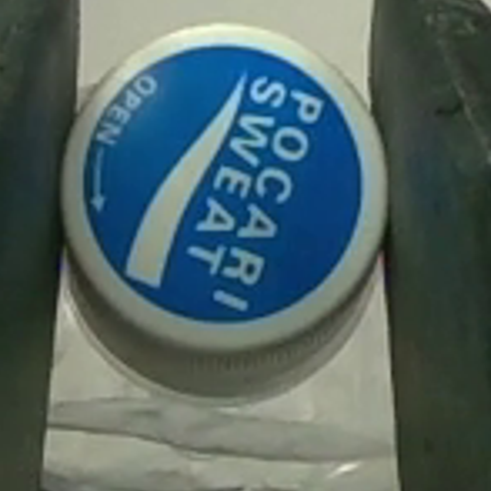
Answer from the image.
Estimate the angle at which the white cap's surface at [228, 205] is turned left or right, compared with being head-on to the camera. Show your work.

Normal (right, down, forward): x=0.01, y=-0.18, z=-0.98
Result: 0 deg

